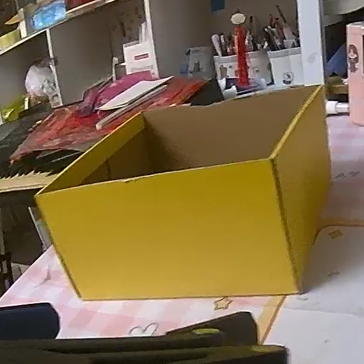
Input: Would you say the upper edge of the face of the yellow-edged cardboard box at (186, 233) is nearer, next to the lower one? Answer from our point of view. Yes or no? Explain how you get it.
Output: Normal (right, down, forward): (-0.34, 0.45, -0.82)
Result: yes
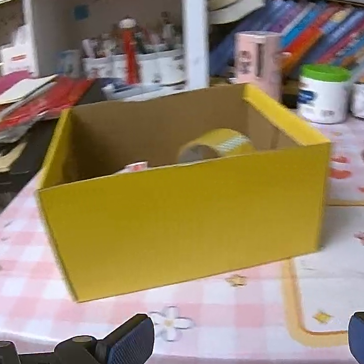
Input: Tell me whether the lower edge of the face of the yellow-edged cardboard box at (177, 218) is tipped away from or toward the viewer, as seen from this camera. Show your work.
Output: Normal (right, down, forward): (0.18, 0.47, -0.86)
Result: away
